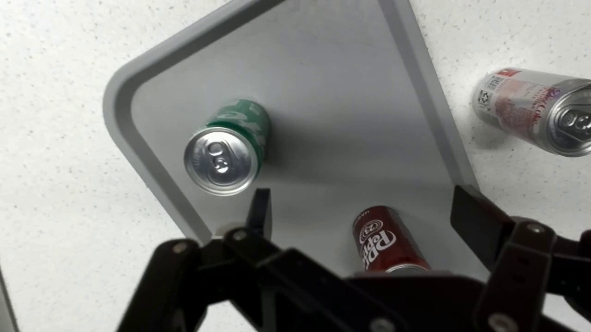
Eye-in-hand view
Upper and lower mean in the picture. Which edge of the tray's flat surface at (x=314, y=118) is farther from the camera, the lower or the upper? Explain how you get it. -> Normal (right, down, forward): x=0.00, y=0.36, z=-0.93
Result: lower
